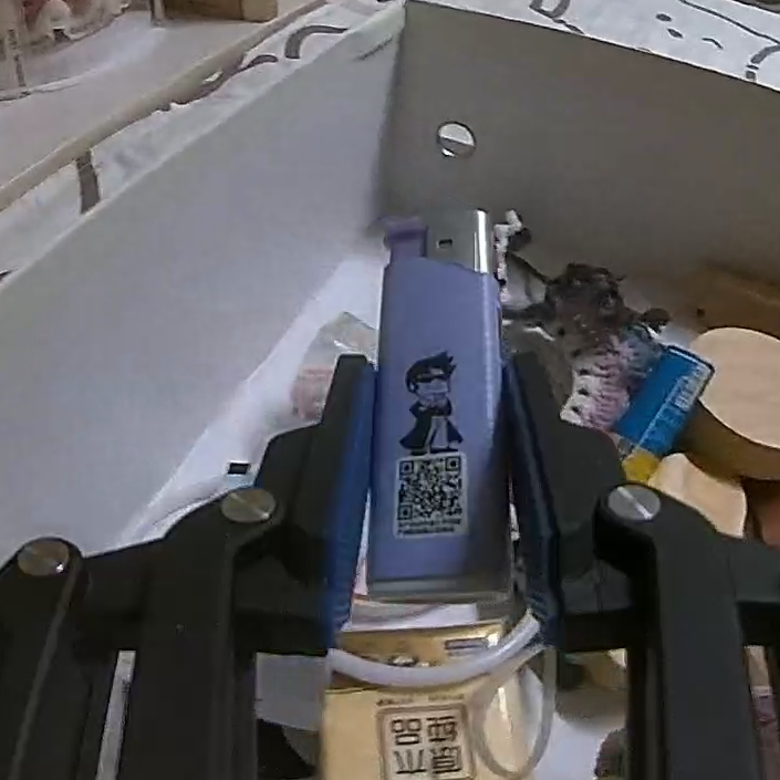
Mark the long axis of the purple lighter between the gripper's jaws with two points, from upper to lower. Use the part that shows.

437,210 and 442,601

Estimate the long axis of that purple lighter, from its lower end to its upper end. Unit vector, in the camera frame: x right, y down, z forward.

[0.03, -0.86, 0.51]

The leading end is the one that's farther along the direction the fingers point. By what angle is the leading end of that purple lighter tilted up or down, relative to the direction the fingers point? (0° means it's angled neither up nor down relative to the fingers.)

up by 28°

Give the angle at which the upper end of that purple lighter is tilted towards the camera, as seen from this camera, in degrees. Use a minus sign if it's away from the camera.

-32

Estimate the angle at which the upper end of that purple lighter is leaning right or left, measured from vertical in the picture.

left by 1°

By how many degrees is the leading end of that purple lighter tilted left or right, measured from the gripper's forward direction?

0°

